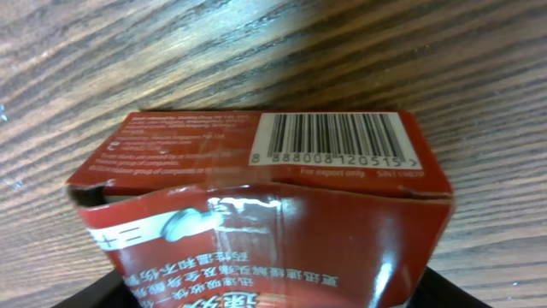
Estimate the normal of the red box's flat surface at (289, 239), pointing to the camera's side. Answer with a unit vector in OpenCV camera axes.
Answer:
(-0.08, 0.48, -0.88)
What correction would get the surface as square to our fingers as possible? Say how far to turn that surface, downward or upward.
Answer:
Turn it 4° up.
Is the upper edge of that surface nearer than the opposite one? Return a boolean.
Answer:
True
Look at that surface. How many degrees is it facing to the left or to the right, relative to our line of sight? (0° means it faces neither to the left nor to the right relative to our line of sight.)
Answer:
3° left.
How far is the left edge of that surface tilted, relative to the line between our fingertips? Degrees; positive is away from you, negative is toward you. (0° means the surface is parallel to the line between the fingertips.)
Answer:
5
